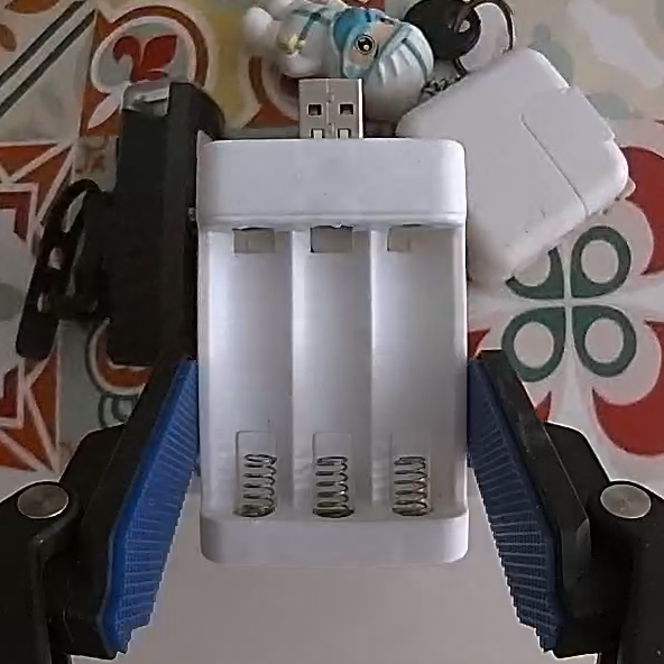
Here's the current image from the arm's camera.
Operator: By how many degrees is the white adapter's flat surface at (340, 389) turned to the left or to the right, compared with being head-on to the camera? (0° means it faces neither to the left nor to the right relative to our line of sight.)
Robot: left by 1°
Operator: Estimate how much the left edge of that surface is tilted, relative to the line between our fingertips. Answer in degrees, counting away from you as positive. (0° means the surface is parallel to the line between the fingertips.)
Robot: 2
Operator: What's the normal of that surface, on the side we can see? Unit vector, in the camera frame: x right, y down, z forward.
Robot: [-0.03, -0.01, -1.00]
